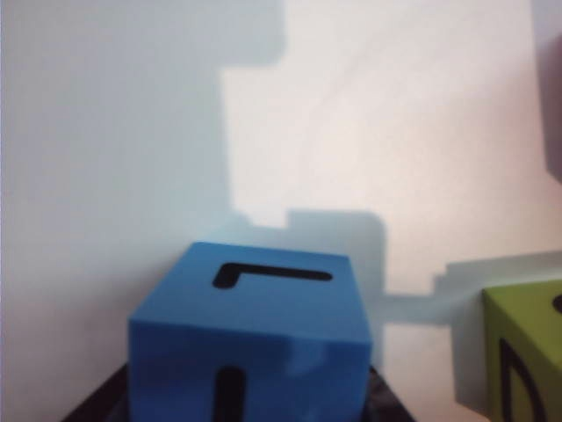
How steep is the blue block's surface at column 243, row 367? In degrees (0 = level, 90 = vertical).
3°
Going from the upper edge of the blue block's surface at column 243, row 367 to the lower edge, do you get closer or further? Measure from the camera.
further
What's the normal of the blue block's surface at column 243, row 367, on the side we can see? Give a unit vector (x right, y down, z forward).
(-0.03, 0.21, -0.98)
